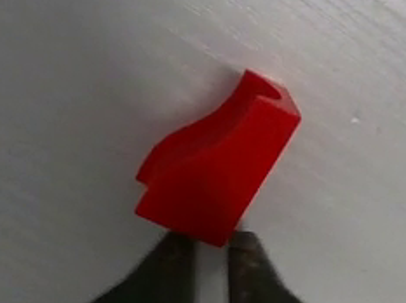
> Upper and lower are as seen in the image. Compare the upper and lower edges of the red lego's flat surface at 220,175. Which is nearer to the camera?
upper
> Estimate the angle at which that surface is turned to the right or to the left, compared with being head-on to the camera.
6 deg right
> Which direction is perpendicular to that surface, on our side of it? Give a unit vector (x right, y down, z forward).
(0.07, 0.41, -0.91)
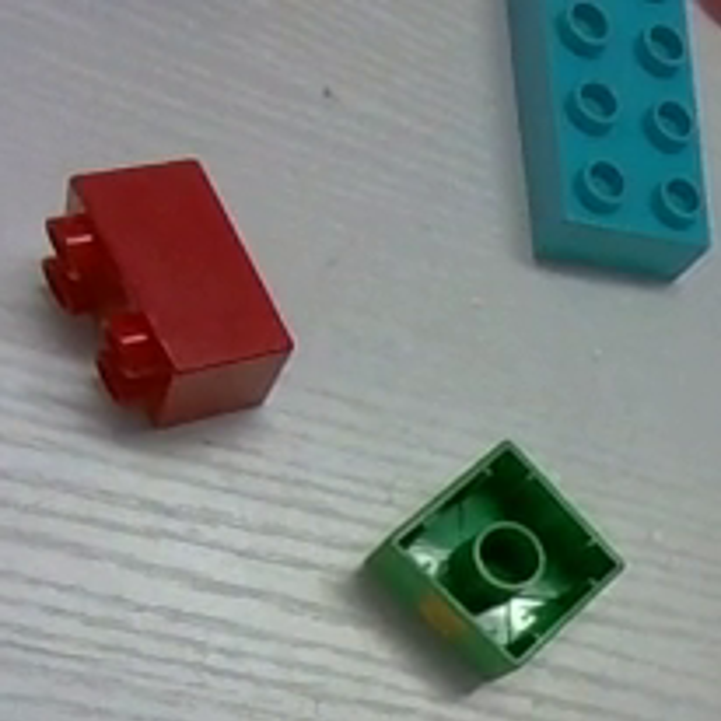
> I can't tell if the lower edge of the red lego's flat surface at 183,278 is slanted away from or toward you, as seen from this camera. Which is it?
toward
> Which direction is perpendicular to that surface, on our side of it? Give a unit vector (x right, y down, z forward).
(0.19, -0.31, -0.93)
